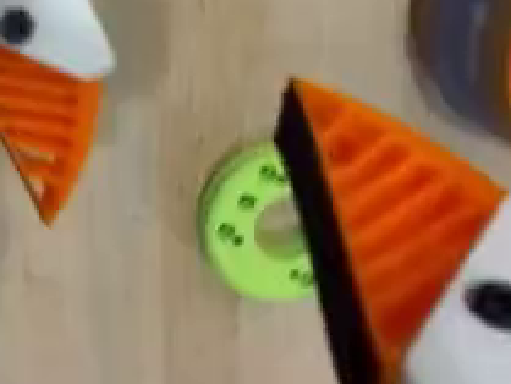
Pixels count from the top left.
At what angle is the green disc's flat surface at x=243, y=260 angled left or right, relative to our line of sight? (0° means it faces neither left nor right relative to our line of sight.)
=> right by 23°
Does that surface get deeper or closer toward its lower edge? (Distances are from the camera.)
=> deeper
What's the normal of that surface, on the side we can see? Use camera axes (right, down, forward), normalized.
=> x=0.36, y=0.37, z=-0.86
